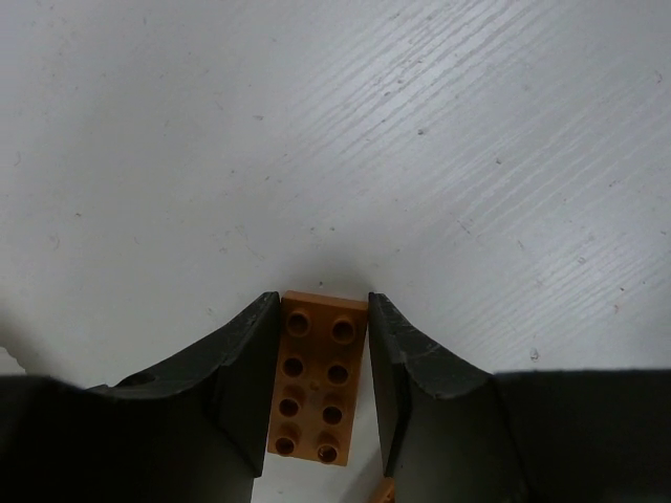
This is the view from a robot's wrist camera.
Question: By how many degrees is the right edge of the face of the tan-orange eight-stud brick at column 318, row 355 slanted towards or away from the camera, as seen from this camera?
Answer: 8 degrees towards

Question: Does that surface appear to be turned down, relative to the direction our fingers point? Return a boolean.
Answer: false

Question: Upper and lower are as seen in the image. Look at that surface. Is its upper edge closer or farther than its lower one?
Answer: closer

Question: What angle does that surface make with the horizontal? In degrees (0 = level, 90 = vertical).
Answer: 1 degree

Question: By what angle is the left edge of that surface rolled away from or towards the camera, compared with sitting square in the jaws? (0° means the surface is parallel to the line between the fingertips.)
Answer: 4 degrees away

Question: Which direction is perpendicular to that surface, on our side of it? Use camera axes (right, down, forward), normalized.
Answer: x=-0.08, y=0.17, z=-0.98

